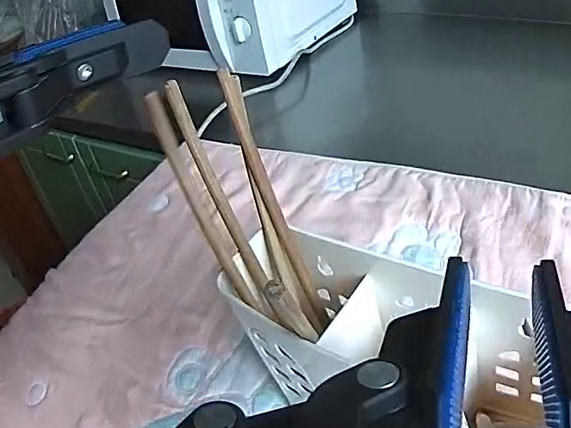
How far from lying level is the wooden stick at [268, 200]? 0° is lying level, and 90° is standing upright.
64 degrees
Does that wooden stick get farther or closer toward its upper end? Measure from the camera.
closer
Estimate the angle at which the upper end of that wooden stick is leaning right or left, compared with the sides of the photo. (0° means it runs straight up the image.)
21 degrees left
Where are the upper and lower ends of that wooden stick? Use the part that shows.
[223, 68] and [324, 329]
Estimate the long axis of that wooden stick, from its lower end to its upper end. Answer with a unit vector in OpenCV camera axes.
(-0.36, -0.91, -0.20)
